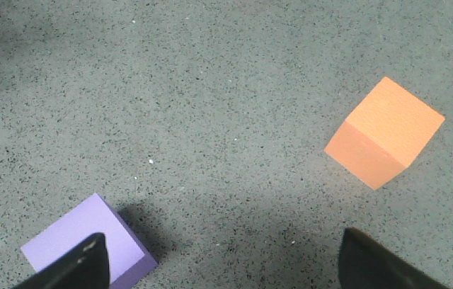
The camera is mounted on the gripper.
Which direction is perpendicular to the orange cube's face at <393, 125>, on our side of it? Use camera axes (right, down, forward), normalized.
[0.03, -0.42, -0.91]

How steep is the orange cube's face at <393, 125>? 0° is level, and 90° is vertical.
1 degree.

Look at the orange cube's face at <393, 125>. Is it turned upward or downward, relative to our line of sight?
Up.

